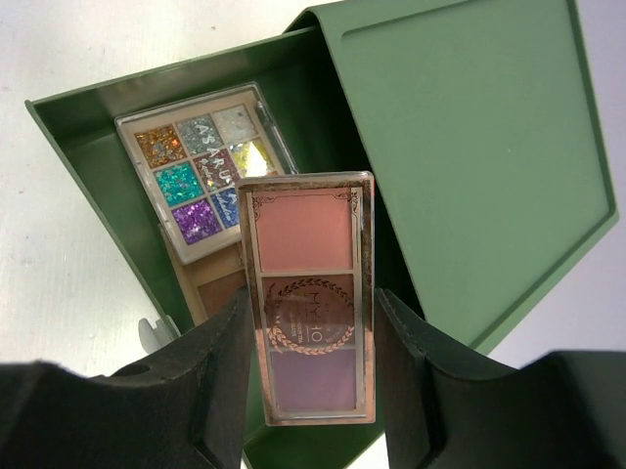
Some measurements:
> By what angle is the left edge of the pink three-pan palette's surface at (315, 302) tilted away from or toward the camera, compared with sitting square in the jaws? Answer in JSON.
{"direction": "away", "degrees": 1}
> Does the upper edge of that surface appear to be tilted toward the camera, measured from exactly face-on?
yes
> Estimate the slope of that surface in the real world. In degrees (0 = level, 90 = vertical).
34 deg
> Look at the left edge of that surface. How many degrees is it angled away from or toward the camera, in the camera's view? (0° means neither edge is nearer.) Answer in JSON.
{"direction": "away", "degrees": 1}
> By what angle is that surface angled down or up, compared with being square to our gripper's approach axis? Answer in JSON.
{"direction": "up", "degrees": 32}
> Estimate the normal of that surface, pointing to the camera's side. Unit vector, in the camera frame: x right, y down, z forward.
(-0.02, 0.26, -0.96)
